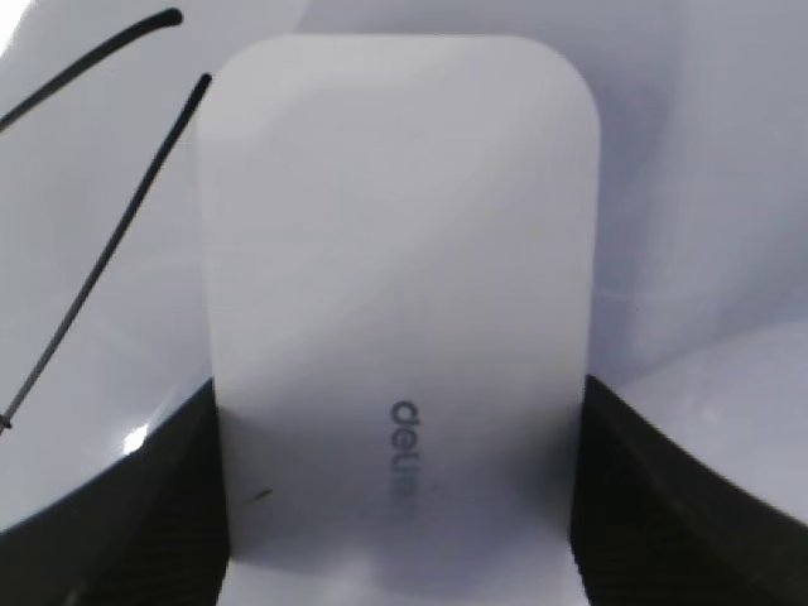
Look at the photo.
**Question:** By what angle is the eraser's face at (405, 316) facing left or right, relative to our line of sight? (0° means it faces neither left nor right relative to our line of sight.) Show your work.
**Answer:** Normal (right, down, forward): (0.02, 0.26, -0.97)
Result: 2° right

